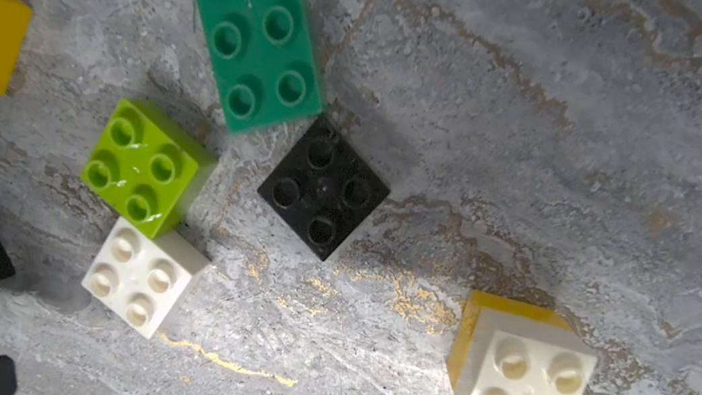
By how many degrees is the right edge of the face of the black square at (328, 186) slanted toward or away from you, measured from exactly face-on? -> Toward by 7 degrees.
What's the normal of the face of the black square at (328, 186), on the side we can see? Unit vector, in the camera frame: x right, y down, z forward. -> x=-0.07, y=0.07, z=-1.00
